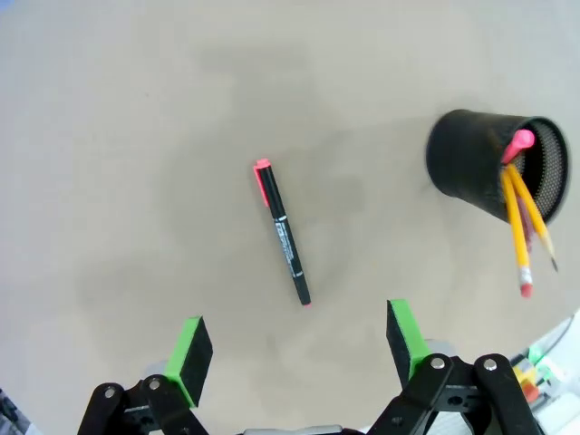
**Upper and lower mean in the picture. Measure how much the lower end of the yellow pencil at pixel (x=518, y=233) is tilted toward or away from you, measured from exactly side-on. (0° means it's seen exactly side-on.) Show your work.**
Ends: lower (x=528, y=296); upper (x=502, y=170)
Axis, upper to lower (right, down, forward): x=-0.31, y=0.69, z=-0.65
Result: 44 degrees toward

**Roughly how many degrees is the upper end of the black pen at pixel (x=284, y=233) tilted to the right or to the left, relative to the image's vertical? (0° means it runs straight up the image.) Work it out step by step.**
Ends: upper (x=260, y=159); lower (x=308, y=306)
Result: 18 degrees left

